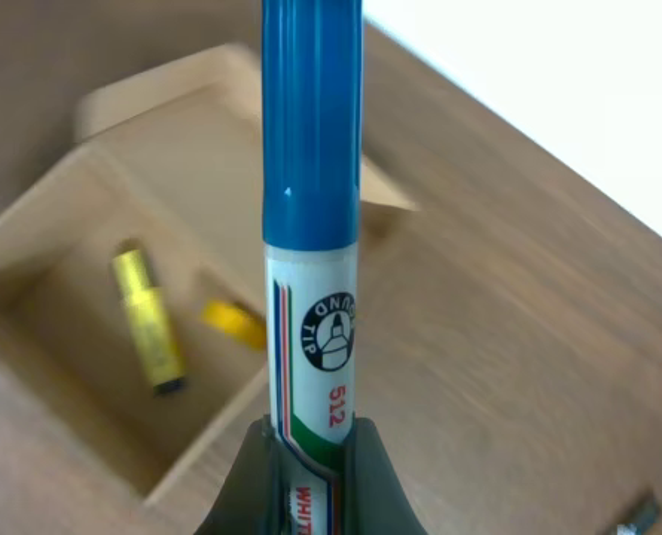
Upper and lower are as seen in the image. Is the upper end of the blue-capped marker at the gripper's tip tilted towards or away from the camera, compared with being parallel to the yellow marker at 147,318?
towards
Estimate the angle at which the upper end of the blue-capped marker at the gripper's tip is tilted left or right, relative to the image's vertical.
1° left
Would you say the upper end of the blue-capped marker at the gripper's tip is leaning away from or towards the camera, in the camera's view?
towards
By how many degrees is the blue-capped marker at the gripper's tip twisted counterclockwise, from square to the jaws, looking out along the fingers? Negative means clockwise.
1
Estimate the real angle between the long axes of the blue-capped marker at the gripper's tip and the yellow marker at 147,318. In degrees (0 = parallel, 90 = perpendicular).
28°
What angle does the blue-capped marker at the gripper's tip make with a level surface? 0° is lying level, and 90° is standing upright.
23°
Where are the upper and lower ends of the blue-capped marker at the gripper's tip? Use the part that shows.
308,0 and 314,533
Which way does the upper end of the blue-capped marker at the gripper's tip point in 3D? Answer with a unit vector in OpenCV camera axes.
(0.00, -0.97, -0.24)
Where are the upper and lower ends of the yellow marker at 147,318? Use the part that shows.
124,244 and 170,391
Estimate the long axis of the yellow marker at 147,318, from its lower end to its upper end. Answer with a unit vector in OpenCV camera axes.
(-0.34, -0.93, 0.10)
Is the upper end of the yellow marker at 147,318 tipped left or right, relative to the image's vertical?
left
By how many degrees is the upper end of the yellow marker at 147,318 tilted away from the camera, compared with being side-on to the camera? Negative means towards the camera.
7
